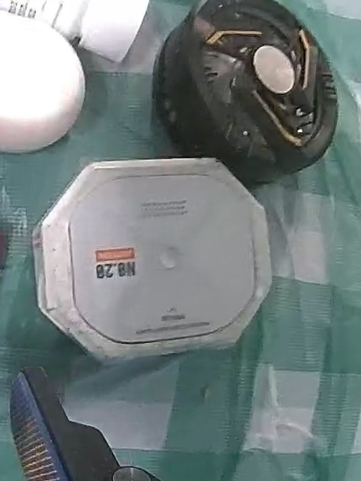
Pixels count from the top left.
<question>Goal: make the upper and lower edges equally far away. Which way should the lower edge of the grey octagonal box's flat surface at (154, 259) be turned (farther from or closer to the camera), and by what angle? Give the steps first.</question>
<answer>Normal (right, down, forward): x=0.41, y=-0.08, z=-0.91
Result: Turn it 3° farther from the camera</answer>
